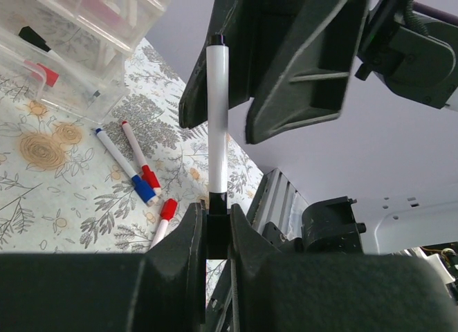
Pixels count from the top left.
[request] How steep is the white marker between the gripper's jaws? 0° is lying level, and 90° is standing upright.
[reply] 37°
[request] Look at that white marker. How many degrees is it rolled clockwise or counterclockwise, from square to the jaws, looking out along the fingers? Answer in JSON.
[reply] {"direction": "CCW", "degrees": 1}
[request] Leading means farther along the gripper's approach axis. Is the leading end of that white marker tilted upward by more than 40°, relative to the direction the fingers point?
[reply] yep
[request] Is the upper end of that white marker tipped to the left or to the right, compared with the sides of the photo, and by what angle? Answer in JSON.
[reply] {"direction": "left", "degrees": 1}
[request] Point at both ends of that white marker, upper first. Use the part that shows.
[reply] [216, 34] and [218, 214]
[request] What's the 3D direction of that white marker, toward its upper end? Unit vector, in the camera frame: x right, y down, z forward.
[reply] x=-0.01, y=-0.99, z=-0.15
